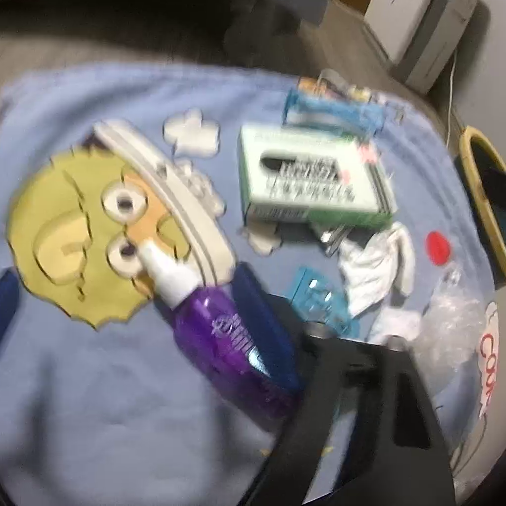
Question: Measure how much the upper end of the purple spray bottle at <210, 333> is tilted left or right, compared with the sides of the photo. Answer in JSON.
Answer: {"direction": "left", "degrees": 35}

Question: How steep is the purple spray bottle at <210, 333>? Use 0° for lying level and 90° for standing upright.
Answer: 2°

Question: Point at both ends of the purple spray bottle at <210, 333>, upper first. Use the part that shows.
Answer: <146, 240> and <273, 423>

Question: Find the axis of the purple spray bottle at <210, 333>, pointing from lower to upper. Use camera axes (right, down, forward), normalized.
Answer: (-0.61, -0.79, 0.01)

